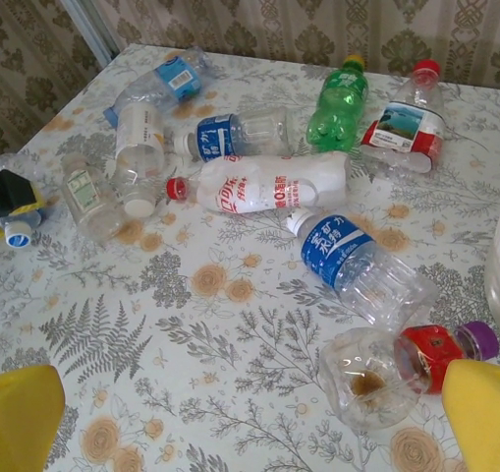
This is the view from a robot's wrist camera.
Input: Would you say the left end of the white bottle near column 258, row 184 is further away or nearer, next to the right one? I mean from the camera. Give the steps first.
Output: Ends: left column 166, row 193; right column 350, row 176
Axis, right to left (right, down, forward): (-0.92, 0.04, 0.40)
Result: further away
